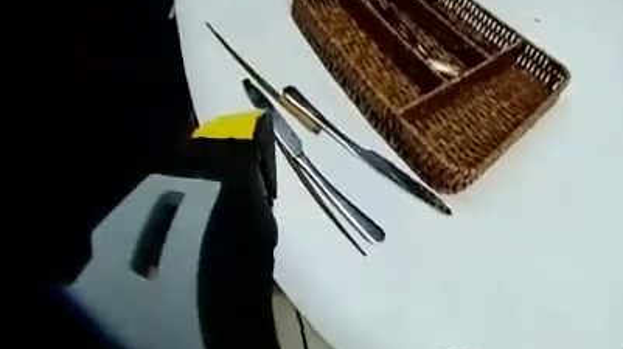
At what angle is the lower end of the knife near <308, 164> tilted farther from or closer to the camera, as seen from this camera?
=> Closer by 24°
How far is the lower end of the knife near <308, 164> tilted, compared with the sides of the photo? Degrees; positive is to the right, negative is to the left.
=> 39
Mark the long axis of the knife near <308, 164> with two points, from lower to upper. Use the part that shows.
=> <380, 241> and <248, 77>
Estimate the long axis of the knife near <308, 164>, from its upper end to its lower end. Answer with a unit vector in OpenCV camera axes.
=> (0.57, 0.75, -0.34)
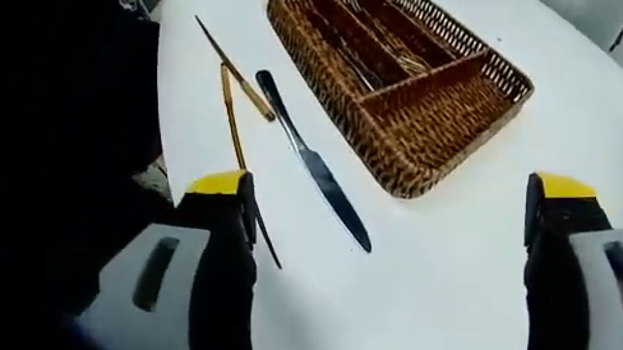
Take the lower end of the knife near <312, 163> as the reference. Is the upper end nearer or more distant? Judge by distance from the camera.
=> More distant
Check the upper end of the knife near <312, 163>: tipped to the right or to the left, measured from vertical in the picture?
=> Left
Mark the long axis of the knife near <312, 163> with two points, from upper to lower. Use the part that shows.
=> <259, 70> and <375, 248>
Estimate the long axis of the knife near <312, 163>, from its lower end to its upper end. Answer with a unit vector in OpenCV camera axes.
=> (-0.49, -0.80, 0.34)
